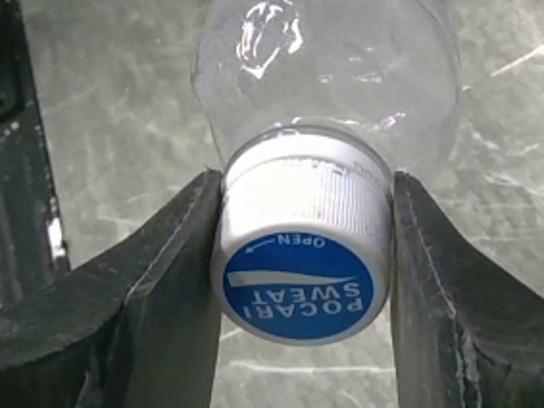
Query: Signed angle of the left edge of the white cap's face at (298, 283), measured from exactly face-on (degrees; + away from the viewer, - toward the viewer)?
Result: 7
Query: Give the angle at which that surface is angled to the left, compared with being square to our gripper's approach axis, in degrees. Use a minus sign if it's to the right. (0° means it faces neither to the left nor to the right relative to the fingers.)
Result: 2
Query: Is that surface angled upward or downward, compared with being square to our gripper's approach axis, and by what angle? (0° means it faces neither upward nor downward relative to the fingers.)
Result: Up by 22 degrees.
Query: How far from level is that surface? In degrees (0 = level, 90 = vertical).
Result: 49 degrees.
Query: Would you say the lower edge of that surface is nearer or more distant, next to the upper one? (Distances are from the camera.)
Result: More distant.
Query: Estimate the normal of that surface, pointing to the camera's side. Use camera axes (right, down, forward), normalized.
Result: [-0.12, 0.58, -0.80]
